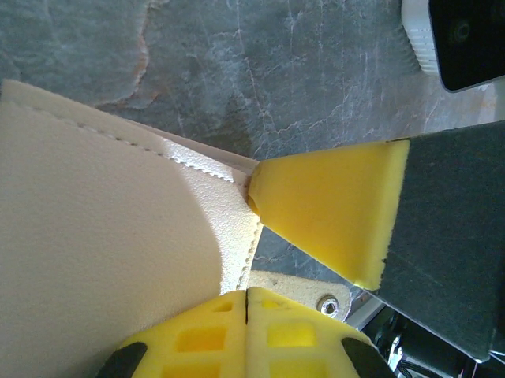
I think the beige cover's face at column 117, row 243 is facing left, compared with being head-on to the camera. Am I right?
no
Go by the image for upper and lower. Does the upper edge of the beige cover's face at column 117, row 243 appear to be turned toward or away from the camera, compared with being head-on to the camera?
toward the camera
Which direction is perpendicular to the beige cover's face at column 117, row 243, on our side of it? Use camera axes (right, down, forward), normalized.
x=0.65, y=0.10, z=-0.75
